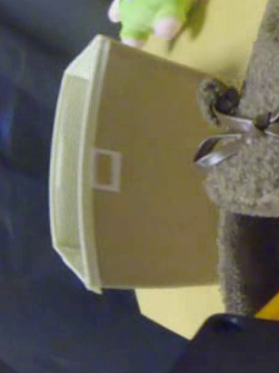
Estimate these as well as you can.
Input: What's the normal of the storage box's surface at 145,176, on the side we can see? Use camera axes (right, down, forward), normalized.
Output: (0.40, 0.06, -0.92)
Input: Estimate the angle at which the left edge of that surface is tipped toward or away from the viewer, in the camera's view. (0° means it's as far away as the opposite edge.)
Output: 24° toward.
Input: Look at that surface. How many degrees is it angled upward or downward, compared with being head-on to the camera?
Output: 3° down.
